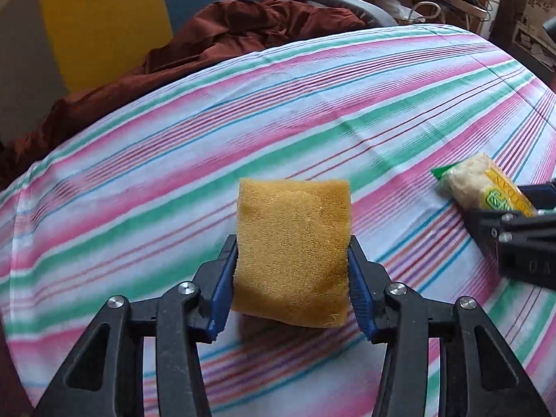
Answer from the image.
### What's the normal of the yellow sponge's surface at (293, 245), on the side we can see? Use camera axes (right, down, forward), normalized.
[-0.04, -0.28, -0.96]

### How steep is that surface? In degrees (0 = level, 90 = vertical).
13°

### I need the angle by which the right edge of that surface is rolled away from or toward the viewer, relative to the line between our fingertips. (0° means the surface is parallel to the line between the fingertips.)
0°

